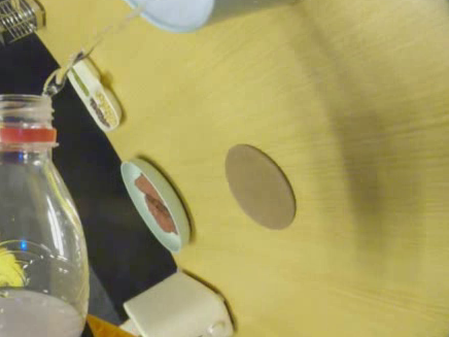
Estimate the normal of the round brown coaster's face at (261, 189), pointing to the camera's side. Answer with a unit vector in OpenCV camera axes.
[-0.76, 0.45, -0.48]
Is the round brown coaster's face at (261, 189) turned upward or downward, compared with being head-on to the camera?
Down
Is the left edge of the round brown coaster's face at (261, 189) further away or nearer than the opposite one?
Further away
